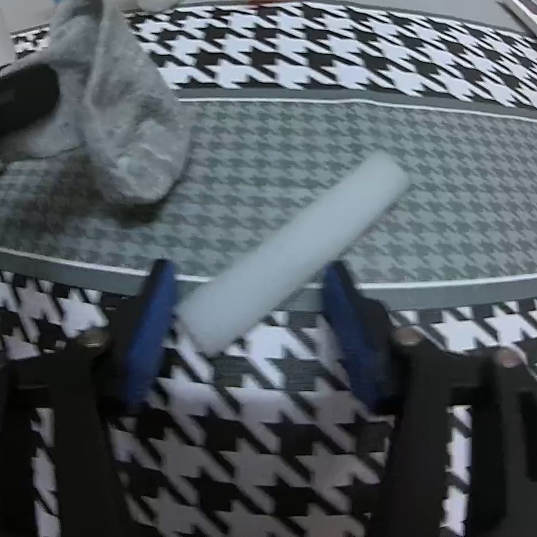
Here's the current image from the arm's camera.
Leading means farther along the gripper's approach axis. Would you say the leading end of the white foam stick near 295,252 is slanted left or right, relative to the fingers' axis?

Right

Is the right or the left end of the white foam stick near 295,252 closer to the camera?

The left end

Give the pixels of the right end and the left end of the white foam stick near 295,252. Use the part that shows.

395,162 and 189,336

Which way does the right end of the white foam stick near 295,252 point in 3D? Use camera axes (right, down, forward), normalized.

x=0.75, y=-0.62, z=0.23

